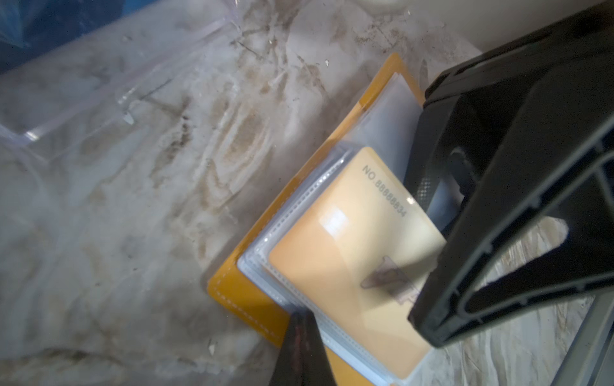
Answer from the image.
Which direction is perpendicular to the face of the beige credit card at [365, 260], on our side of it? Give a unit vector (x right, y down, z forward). (0.14, 0.09, -0.99)
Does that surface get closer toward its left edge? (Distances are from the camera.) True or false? true
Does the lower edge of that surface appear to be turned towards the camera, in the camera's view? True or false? false
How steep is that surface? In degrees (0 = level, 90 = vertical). 24 degrees
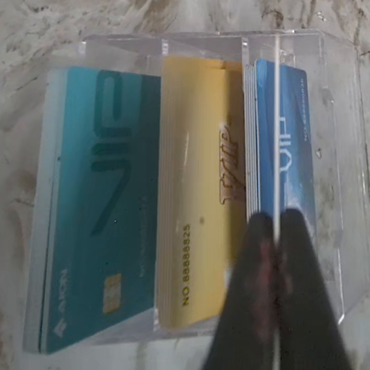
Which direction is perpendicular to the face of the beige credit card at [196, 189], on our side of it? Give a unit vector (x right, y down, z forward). (0.47, 0.06, -0.88)
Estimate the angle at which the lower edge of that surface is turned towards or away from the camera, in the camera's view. away from the camera by 4 degrees
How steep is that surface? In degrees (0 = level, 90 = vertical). 44 degrees
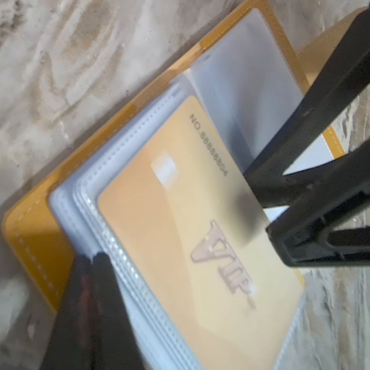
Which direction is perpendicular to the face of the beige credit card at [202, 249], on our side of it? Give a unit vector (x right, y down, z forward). (0.70, 0.01, -0.71)
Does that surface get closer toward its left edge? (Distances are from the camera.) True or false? true
